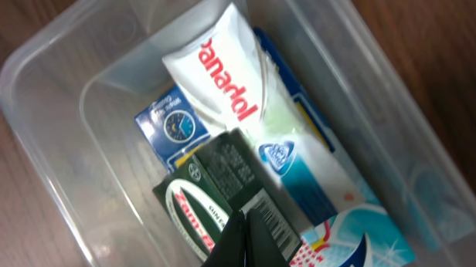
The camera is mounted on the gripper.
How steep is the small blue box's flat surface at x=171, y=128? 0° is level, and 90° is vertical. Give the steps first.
Normal (right, down, forward): (-0.31, 0.05, -0.95)
Up: (-0.14, 0.03, -0.99)
Result: 10°.
